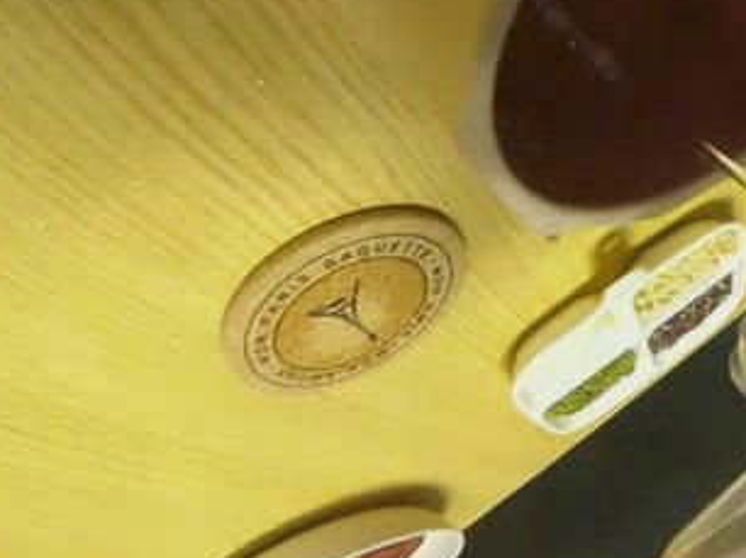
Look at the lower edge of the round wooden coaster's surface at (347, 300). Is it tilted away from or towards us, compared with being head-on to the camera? Away
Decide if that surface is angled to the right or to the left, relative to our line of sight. Right
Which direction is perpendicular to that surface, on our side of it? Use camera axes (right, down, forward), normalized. x=0.51, y=0.67, z=-0.54
